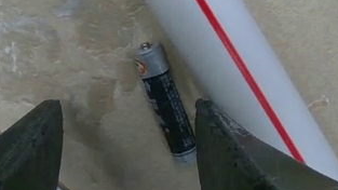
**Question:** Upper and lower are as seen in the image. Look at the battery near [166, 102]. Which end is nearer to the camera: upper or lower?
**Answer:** upper

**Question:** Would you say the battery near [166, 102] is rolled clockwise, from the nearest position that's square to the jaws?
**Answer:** no

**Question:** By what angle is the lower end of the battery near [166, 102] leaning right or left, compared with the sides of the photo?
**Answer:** right by 21°

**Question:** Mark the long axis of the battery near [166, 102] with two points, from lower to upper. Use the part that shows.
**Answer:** [189, 164] and [143, 43]

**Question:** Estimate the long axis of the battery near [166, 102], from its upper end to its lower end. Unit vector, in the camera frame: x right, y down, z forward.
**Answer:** x=0.33, y=0.89, z=0.31

